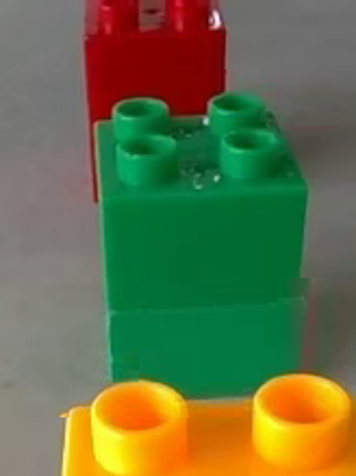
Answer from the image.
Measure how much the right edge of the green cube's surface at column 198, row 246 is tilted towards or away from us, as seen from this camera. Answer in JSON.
{"direction": "away", "degrees": 5}
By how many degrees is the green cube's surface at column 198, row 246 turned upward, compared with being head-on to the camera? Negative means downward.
-26
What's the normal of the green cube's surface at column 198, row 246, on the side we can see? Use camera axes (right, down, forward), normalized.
[0.06, 0.43, -0.90]
